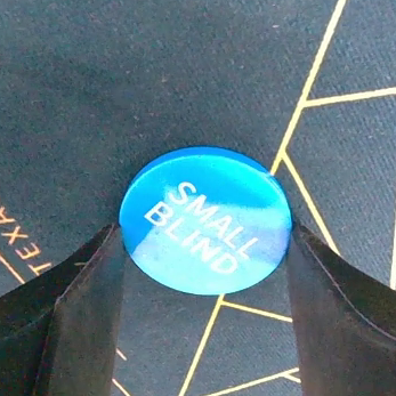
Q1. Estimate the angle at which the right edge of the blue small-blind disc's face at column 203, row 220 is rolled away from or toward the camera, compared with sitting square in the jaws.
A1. Toward the camera by 2°

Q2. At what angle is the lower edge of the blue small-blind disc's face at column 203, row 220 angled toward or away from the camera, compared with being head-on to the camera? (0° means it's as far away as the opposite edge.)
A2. Away from the camera by 33°

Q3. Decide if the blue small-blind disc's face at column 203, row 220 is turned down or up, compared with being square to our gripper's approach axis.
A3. Up

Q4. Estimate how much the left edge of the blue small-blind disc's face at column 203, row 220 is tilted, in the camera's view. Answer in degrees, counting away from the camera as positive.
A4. 5

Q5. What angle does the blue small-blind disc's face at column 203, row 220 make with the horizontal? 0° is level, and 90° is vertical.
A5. 3°

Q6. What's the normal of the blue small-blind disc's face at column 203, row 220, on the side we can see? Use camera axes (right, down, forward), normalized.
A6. x=-0.08, y=0.50, z=-0.86

